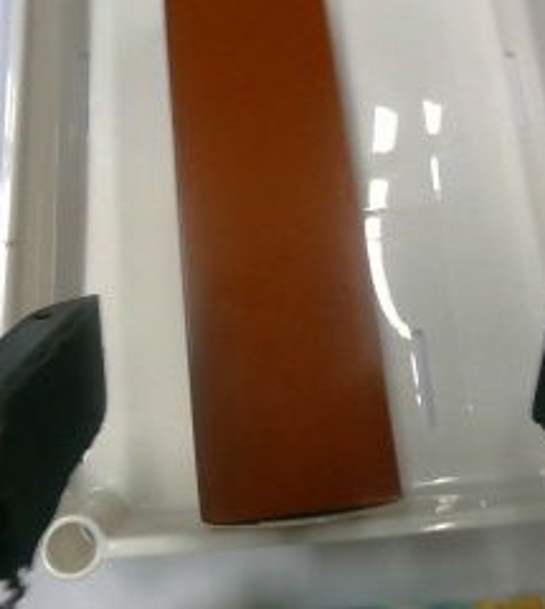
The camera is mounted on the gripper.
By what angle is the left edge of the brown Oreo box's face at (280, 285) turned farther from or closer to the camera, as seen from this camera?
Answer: 4° closer
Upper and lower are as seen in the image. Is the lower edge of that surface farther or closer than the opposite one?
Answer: closer
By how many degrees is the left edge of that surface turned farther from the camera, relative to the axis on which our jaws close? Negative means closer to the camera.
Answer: -2
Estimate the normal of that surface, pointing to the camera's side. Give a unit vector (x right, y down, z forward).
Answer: (0.06, -0.23, -0.97)
